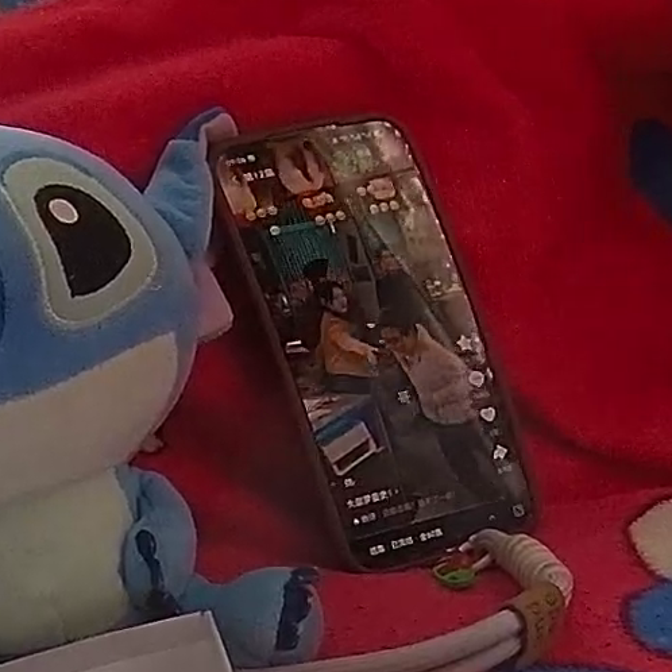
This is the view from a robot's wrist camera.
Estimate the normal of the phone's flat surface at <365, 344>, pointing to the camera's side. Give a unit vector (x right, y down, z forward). [0.21, -0.19, -0.96]
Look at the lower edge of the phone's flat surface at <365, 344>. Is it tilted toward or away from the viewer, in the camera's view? toward the viewer
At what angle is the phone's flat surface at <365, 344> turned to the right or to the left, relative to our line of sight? to the right by 14°
